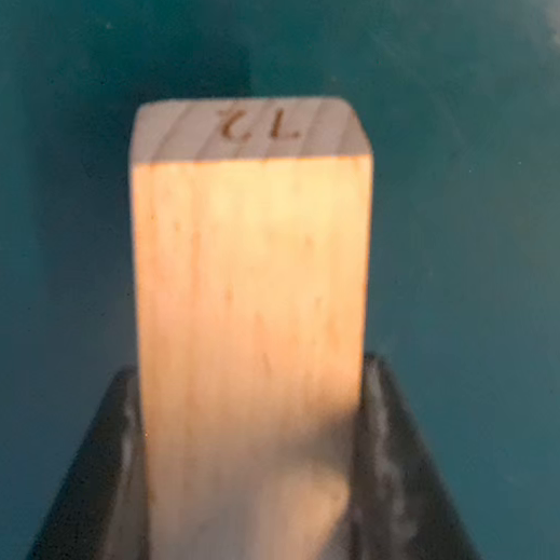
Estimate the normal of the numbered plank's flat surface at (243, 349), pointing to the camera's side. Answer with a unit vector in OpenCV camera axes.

[0.06, 0.55, -0.83]

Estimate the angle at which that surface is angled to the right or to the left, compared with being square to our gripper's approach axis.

0 degrees

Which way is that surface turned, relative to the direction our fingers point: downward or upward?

Up

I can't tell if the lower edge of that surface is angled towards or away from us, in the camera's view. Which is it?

Away

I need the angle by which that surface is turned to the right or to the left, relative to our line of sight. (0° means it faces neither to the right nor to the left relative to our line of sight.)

Right by 1 degree

